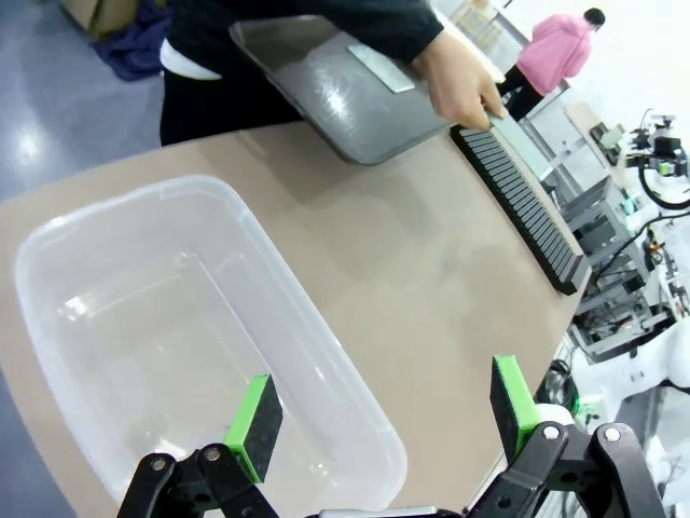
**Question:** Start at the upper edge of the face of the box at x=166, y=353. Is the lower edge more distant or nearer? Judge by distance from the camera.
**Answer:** Nearer

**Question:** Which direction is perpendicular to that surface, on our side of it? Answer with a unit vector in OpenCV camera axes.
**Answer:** [0.51, -0.45, -0.74]

